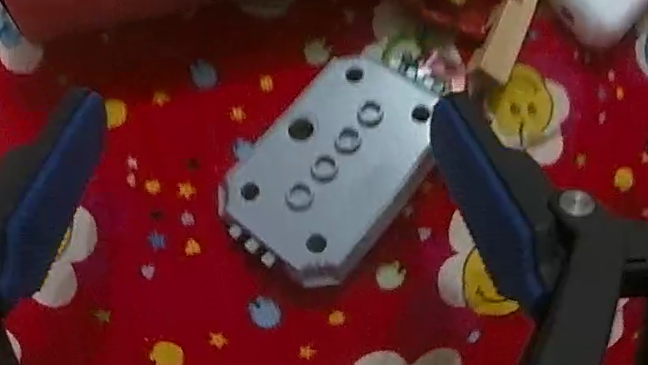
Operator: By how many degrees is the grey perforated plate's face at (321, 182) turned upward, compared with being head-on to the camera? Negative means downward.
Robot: 18
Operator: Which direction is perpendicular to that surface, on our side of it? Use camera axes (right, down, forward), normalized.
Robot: [-0.06, -0.31, -0.95]
